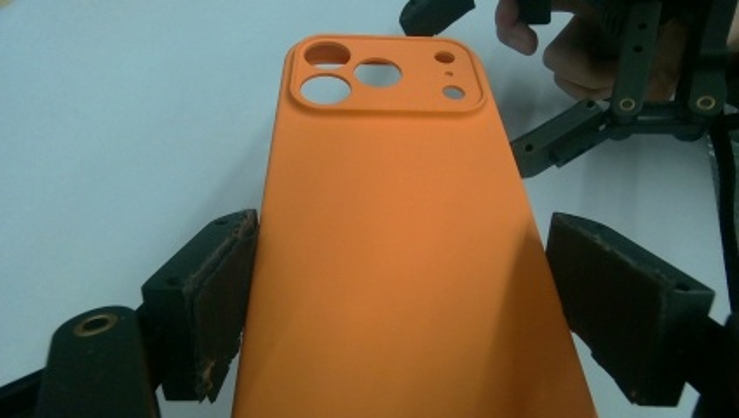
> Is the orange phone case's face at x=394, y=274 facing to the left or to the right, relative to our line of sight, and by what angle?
Right by 8 deg
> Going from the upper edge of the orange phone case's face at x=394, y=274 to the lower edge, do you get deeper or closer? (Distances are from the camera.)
Closer
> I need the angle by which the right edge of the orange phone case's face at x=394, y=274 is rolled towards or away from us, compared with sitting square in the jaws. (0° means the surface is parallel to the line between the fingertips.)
Away by 4 deg
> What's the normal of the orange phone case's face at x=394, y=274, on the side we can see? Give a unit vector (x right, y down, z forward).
x=0.06, y=-0.52, z=-0.85
